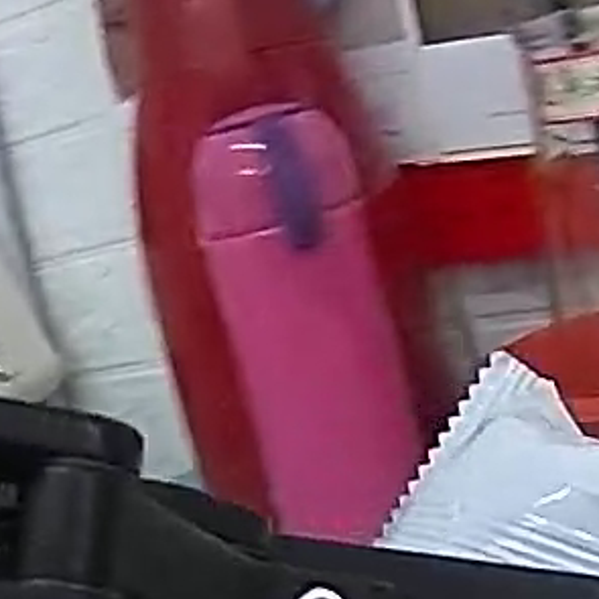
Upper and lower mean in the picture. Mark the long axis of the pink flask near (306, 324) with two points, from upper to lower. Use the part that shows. (260, 106) and (356, 542)
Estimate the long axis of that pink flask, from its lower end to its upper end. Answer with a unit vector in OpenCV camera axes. [-0.22, -0.96, -0.19]
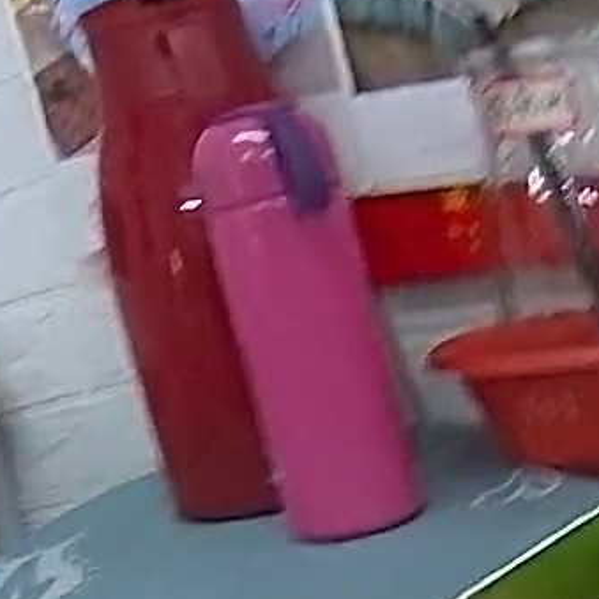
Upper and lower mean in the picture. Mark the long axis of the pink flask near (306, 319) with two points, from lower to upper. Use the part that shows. (364, 534) and (244, 108)
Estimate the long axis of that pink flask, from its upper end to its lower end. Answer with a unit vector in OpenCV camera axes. [0.26, 0.96, 0.13]
